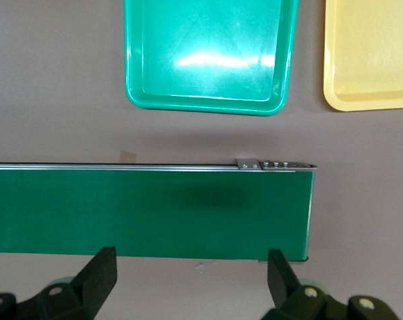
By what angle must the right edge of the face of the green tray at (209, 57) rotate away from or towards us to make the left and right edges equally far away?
Turn it 4 deg away from us.
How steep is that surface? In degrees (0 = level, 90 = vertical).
0 deg.
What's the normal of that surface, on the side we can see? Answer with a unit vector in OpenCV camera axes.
x=-0.09, y=0.24, z=-0.97
